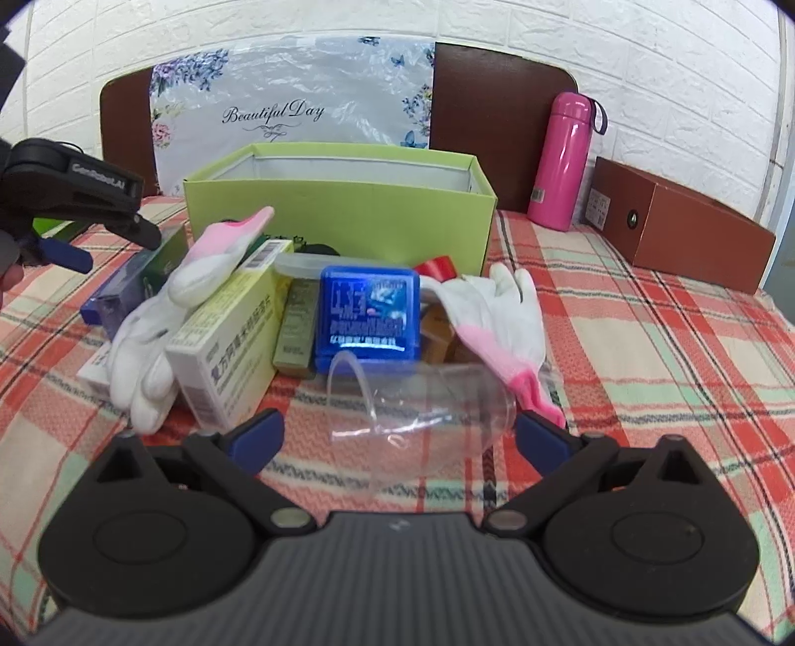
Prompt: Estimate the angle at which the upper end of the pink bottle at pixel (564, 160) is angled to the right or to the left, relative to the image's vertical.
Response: right by 14 deg

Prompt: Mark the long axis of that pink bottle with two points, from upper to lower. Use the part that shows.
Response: (579, 94) and (545, 226)

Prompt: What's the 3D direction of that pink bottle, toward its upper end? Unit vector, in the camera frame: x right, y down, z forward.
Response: x=0.22, y=-0.89, z=-0.40

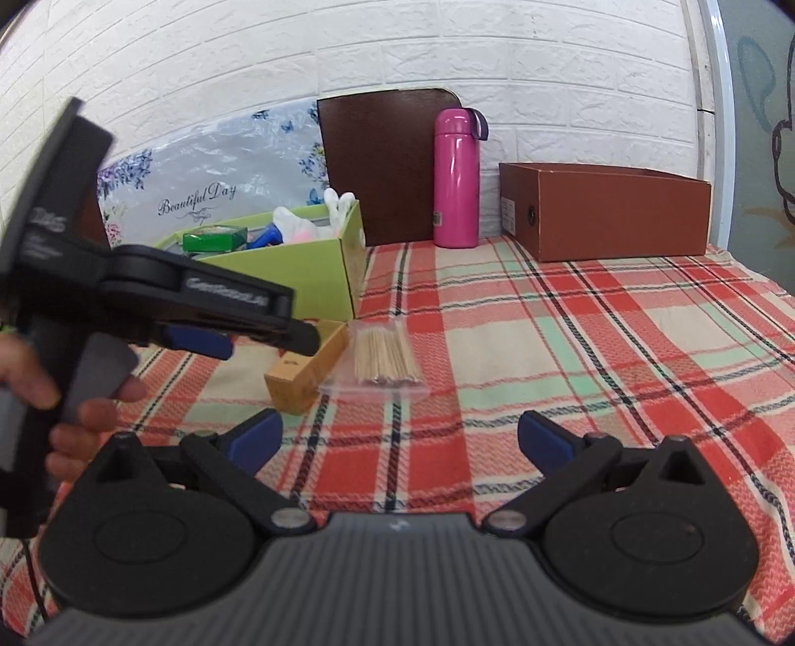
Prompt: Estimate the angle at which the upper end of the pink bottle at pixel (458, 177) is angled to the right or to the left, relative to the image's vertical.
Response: right by 1 deg

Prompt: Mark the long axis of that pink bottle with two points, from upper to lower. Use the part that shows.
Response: (459, 107) and (455, 248)

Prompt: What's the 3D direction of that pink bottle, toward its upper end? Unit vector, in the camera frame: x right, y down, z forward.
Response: x=0.02, y=-0.95, z=-0.31

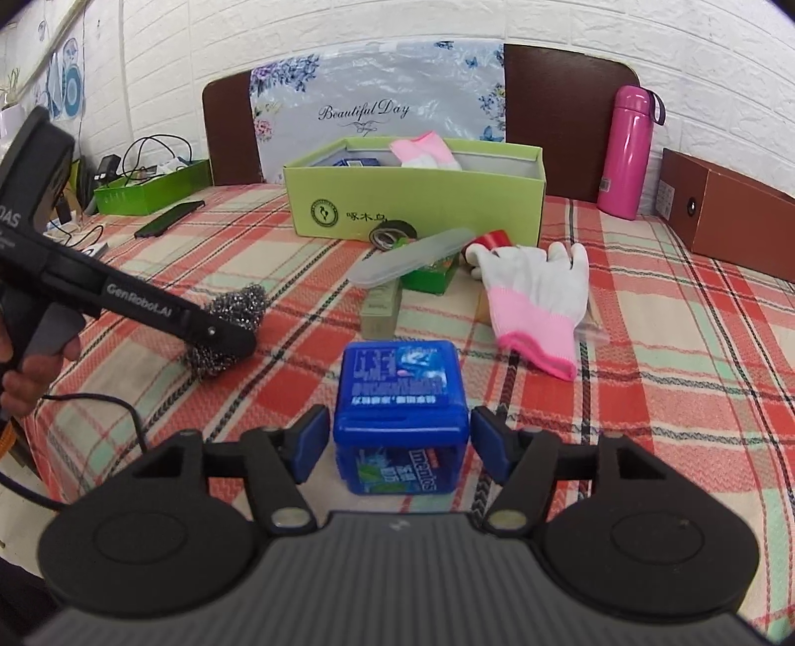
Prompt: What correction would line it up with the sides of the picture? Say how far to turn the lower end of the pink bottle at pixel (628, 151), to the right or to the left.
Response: turn it right by 10 deg

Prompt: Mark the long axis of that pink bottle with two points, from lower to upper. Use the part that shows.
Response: (614, 216) and (637, 86)

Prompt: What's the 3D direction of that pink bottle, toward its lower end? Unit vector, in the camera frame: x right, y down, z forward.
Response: x=-0.12, y=0.88, z=0.46

